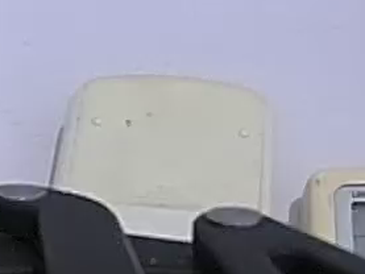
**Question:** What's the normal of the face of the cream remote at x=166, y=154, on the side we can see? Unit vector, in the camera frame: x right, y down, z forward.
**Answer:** (0.10, -0.53, -0.84)

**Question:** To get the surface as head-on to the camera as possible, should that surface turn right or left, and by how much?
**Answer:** Turn it left by 6°.

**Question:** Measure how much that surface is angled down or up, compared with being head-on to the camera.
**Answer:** Up by 31°.

